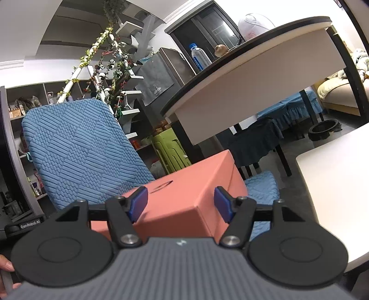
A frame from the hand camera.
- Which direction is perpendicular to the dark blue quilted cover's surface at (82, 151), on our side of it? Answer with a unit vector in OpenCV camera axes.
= [0.72, -0.49, -0.50]
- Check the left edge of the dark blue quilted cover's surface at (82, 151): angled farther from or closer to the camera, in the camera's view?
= Closer to the camera
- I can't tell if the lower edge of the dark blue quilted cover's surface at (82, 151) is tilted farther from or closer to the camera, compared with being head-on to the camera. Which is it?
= Closer to the camera
